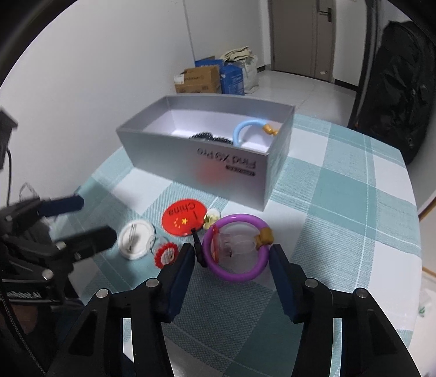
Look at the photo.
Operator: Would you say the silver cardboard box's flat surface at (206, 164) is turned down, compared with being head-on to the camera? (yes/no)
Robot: Yes.
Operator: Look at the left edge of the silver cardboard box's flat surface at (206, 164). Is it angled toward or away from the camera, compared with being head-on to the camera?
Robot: Away.
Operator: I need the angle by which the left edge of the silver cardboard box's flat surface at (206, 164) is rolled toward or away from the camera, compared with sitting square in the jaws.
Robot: Away by 26°.
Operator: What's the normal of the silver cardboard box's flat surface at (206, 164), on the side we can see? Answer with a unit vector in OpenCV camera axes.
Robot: [-0.48, 0.69, -0.54]
